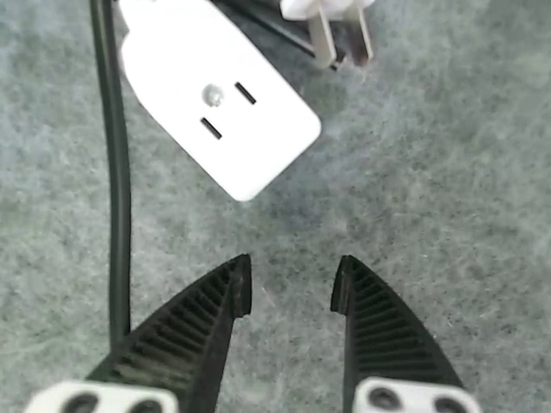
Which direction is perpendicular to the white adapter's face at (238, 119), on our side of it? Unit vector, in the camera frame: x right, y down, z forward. (0.01, 0.22, -0.97)
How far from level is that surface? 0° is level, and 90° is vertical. 2 degrees
